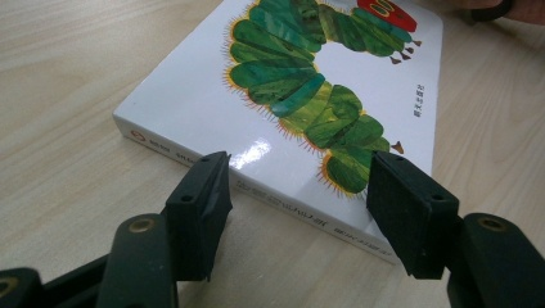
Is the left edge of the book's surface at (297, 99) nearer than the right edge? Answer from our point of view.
Yes.

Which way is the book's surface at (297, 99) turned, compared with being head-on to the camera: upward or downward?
Up.

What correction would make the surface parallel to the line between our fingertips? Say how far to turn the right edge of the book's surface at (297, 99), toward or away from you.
Turn it toward me by 13°.

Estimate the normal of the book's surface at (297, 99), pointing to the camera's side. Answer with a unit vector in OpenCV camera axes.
x=0.22, y=-0.48, z=-0.85

